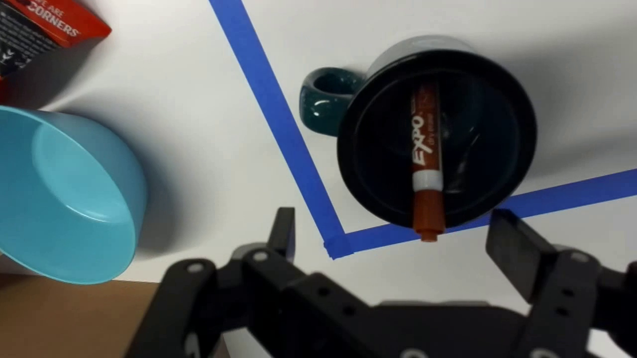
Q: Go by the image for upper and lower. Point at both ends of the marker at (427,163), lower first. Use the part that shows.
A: (428,241) and (425,83)
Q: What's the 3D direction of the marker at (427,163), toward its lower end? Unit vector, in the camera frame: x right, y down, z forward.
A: x=-0.08, y=0.94, z=-0.34
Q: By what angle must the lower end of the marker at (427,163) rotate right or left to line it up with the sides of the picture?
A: Turn it left by 1 degree.
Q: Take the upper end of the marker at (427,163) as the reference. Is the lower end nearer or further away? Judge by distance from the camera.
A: Nearer.
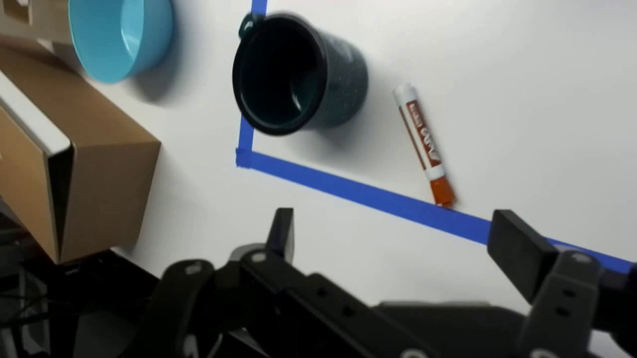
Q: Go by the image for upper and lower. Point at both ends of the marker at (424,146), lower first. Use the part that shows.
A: (449,207) and (399,85)
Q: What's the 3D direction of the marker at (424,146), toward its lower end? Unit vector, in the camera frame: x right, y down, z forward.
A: x=0.35, y=0.93, z=-0.08
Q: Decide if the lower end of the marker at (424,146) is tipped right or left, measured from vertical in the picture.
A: Right.
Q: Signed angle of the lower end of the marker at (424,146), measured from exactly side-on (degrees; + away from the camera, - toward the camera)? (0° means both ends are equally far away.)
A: -3
